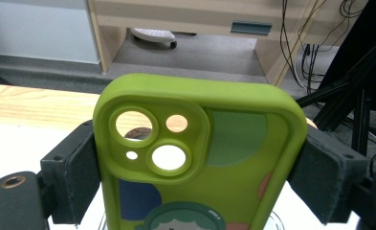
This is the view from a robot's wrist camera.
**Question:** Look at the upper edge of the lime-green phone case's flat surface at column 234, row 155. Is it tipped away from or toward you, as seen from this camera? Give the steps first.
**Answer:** Normal (right, down, forward): [0.06, 0.45, -0.89]
Result: Toward me.

